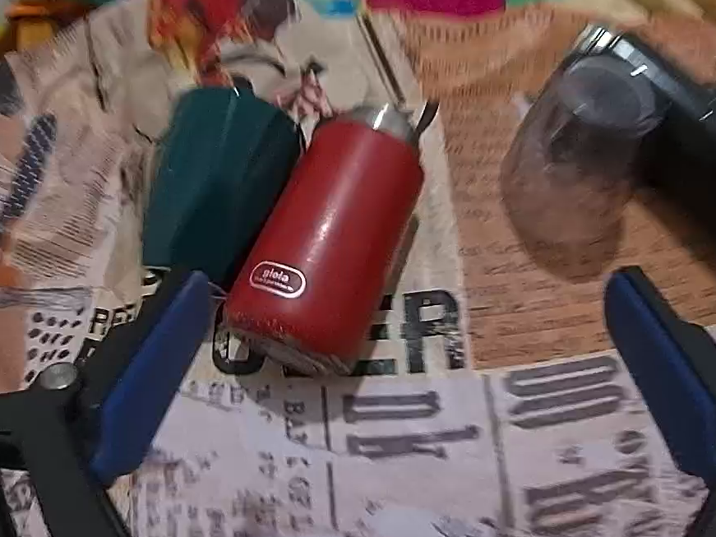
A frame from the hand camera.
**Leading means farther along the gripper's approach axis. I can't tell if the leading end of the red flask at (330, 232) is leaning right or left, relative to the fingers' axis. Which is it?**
right

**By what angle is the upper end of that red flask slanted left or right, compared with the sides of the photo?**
right by 24 degrees

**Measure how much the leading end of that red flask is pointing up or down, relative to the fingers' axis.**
up by 33 degrees

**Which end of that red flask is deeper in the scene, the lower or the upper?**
upper

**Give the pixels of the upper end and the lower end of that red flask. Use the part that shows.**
(387, 104) and (276, 359)

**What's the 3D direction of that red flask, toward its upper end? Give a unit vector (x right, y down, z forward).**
x=0.33, y=-0.86, z=0.39

